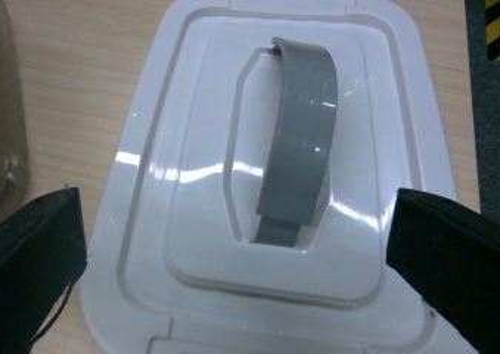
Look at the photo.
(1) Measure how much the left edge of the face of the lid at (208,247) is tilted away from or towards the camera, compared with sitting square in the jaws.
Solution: 3 degrees away.
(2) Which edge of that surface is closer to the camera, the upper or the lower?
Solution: Lower.
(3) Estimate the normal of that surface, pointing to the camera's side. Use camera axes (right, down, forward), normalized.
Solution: [0.08, -0.41, -0.91]
